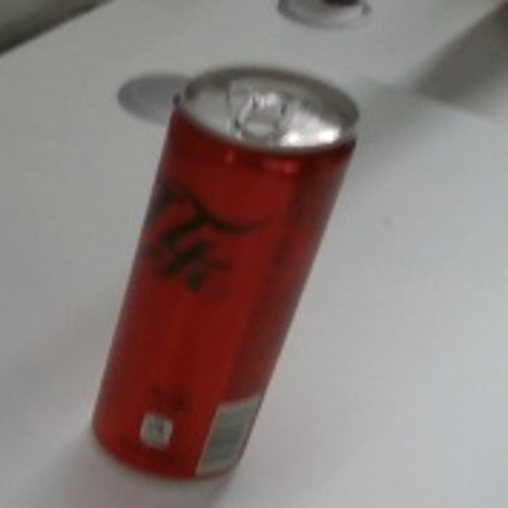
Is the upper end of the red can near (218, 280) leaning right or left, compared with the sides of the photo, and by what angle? 17 deg right
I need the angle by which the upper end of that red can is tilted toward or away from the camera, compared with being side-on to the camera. 31 deg toward the camera
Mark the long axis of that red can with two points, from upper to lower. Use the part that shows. (280, 70) and (160, 474)
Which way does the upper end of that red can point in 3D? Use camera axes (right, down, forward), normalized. [0.22, -0.85, -0.48]
